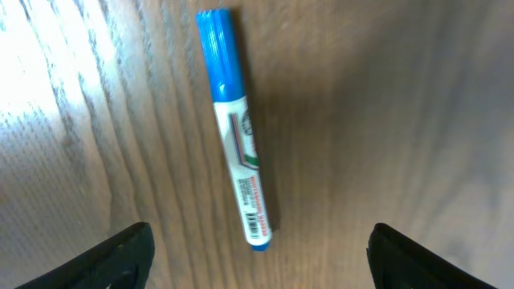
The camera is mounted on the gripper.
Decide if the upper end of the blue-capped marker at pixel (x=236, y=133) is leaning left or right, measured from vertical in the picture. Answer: Left.
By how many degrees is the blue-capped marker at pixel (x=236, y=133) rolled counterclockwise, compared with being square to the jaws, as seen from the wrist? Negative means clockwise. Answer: 9
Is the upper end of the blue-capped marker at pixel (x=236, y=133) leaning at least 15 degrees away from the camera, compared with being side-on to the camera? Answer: Nope.
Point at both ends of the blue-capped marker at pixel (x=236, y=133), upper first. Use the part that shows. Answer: (x=211, y=10) and (x=261, y=251)
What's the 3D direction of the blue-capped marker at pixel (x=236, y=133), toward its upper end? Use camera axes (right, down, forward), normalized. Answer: (-0.16, -0.89, -0.42)
